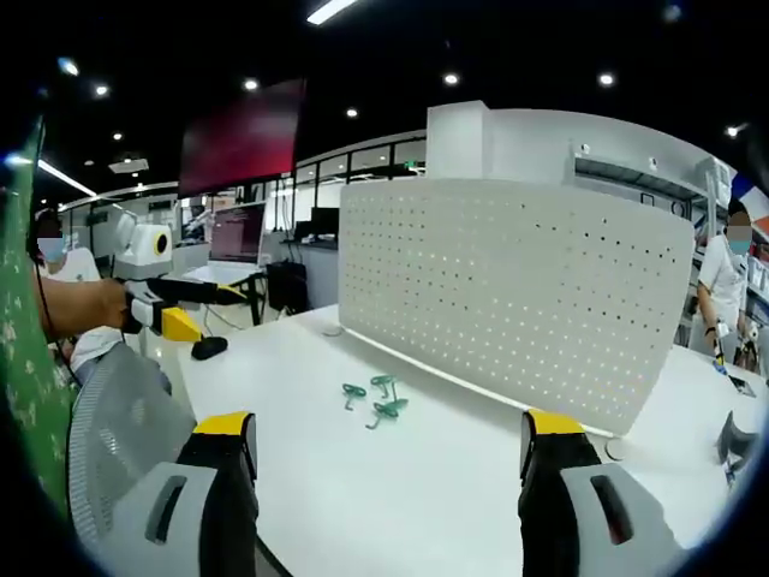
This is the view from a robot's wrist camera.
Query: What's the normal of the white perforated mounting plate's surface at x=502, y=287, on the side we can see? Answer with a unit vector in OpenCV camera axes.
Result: x=-0.66, y=0.17, z=-0.73
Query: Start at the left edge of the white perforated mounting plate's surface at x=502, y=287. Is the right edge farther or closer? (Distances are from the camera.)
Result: Closer.
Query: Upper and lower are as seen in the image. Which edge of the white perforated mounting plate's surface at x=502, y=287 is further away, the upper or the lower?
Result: Lower.
